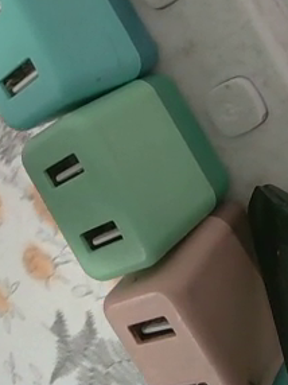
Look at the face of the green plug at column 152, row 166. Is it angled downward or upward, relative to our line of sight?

upward

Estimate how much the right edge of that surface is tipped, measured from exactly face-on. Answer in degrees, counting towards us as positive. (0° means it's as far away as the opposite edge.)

-44

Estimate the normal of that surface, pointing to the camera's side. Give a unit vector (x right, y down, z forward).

x=0.66, y=-0.23, z=-0.72

